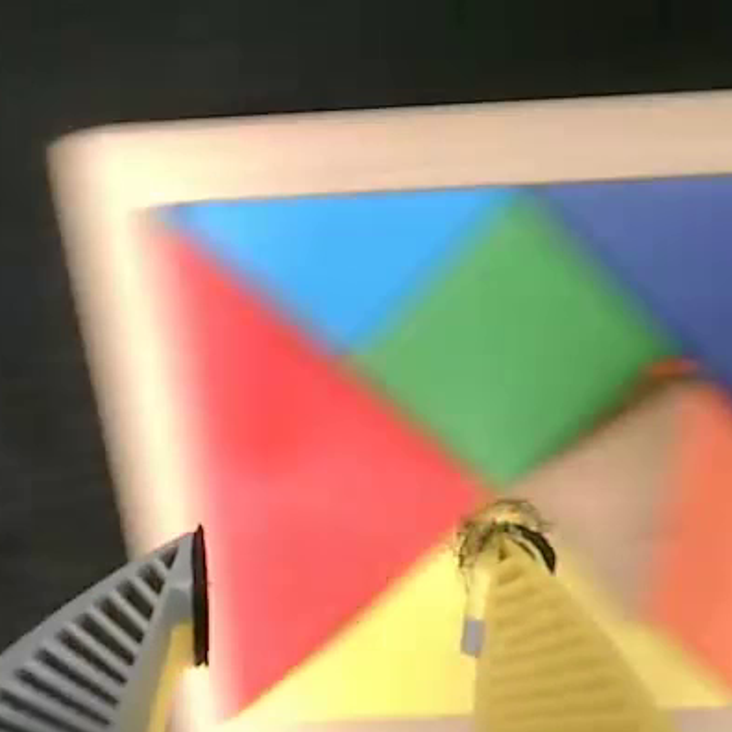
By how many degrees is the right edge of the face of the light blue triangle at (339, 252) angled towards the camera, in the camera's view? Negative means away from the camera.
-6
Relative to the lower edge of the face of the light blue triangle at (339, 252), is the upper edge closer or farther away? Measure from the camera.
closer
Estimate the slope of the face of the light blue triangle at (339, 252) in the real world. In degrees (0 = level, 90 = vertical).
1 deg
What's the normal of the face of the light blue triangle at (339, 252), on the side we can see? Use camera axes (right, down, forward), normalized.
[0.13, 0.38, -0.92]
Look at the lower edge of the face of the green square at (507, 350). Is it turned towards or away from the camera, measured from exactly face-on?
away
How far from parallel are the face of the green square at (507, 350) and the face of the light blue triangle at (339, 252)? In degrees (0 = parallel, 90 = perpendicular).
0 deg
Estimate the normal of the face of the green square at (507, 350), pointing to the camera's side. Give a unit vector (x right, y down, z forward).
[0.13, 0.37, -0.92]
